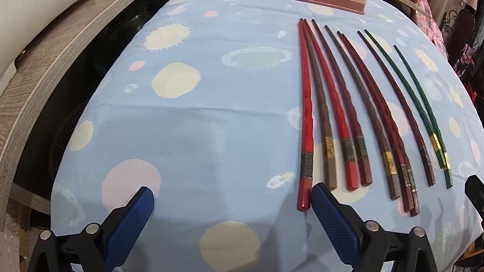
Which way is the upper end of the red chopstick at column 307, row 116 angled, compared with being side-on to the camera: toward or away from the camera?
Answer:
Away.
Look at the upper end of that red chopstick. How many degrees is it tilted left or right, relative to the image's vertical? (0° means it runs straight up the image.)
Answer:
1 deg left.
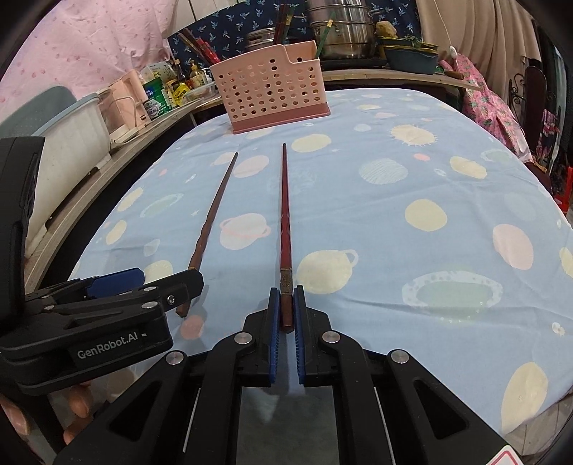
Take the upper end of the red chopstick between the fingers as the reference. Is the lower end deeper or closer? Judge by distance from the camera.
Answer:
Closer.
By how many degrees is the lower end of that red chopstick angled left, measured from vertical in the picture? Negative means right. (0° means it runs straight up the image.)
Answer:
-1
